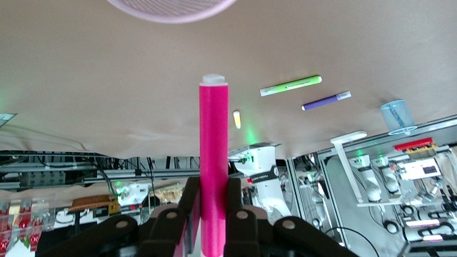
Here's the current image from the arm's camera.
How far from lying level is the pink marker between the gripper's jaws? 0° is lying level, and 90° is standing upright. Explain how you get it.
Ends: lower (x=212, y=256); upper (x=214, y=74)
Axis, upper to lower (right, down, forward): [-0.02, 0.96, 0.30]
Up: [0.17, 0.95, -0.25]
Result: 56 degrees
